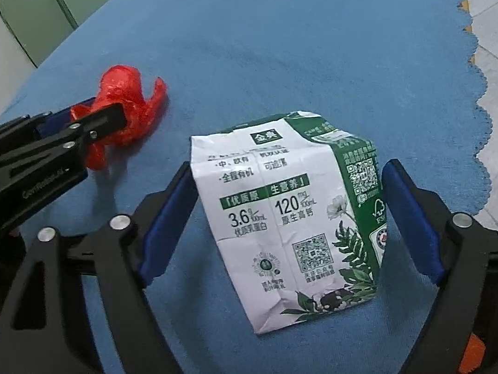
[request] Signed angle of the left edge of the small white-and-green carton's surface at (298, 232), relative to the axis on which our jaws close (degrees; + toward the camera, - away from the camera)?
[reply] 8
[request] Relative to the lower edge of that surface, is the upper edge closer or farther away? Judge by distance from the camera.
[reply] Closer
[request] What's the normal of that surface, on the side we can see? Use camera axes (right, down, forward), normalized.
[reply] x=0.00, y=0.08, z=-1.00
